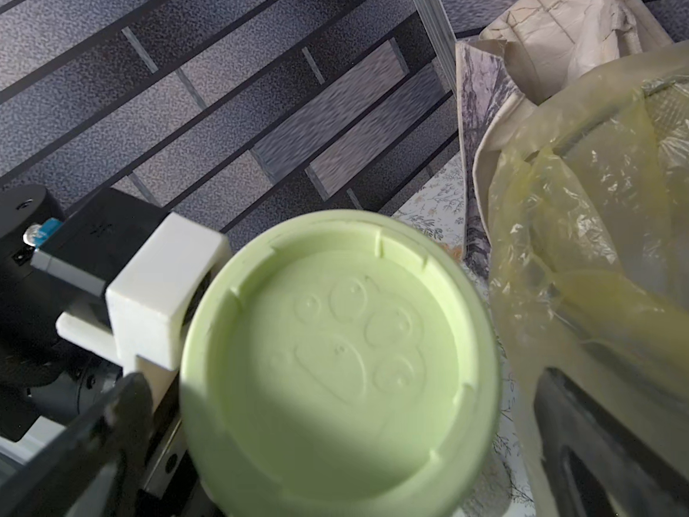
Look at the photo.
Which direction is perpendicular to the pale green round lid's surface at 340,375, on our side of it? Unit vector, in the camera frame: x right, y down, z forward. [-0.04, -0.34, -0.94]
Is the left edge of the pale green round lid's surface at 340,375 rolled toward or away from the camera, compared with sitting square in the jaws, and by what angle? 3 degrees away from the camera
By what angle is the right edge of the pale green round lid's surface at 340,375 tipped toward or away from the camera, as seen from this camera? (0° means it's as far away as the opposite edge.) 3 degrees toward the camera
